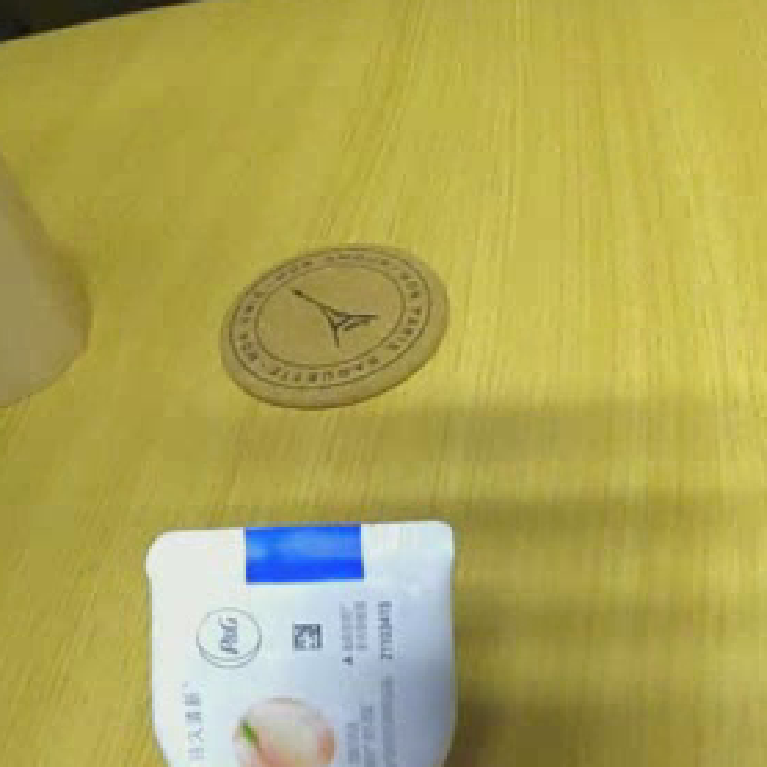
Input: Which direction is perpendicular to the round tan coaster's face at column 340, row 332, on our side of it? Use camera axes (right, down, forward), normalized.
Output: [-0.20, -0.63, -0.75]
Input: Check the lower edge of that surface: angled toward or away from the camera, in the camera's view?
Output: toward
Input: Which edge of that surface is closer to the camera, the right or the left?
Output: right
